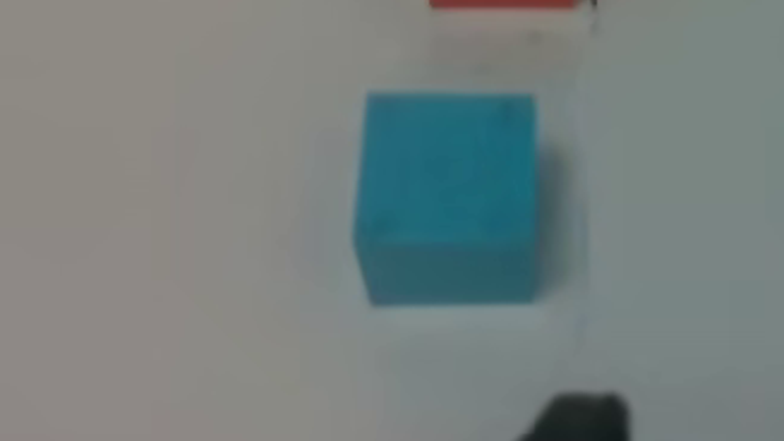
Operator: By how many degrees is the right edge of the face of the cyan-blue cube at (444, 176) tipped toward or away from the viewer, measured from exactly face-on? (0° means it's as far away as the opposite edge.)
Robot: toward the viewer by 1 deg
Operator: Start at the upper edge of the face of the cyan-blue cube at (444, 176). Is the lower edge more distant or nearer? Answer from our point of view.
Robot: nearer
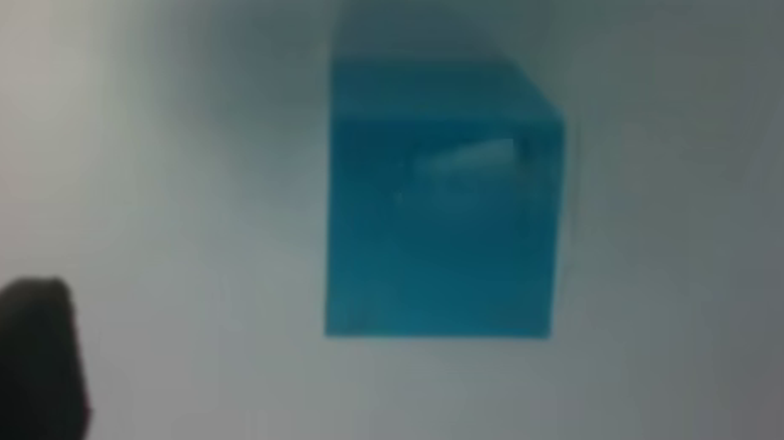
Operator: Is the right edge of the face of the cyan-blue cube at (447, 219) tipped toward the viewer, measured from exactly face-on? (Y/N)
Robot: N
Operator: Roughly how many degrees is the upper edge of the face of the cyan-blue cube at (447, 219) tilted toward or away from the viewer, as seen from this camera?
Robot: toward the viewer by 21 deg
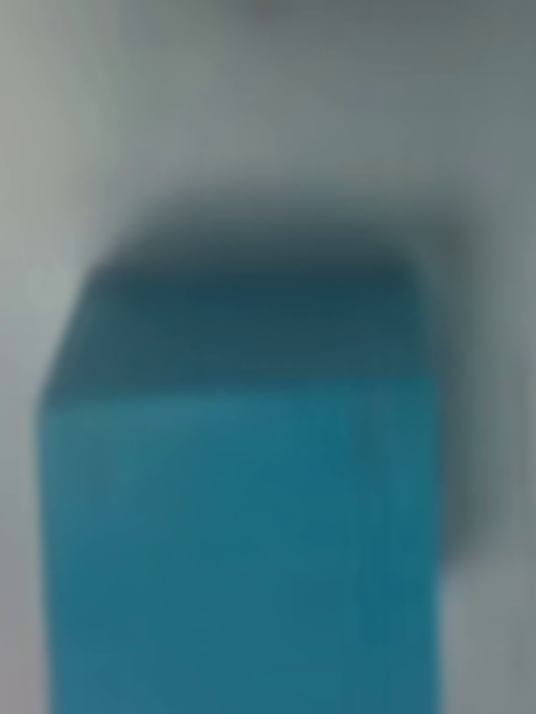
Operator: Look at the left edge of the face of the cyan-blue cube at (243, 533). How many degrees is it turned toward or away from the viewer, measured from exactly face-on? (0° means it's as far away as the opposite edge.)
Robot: toward the viewer by 1 deg
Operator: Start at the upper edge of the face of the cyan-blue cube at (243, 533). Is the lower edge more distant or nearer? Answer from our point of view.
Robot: more distant
